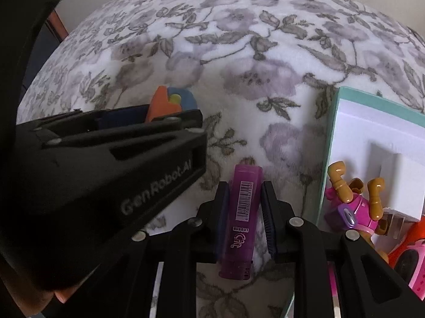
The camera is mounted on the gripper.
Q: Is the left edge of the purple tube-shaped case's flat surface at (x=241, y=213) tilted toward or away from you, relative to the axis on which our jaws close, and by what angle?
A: Away by 2°
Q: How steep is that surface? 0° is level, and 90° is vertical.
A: 4°
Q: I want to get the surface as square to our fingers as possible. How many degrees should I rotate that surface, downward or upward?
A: Turn it down by 37°
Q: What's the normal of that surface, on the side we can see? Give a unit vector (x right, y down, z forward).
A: x=-0.18, y=-0.28, z=-0.94
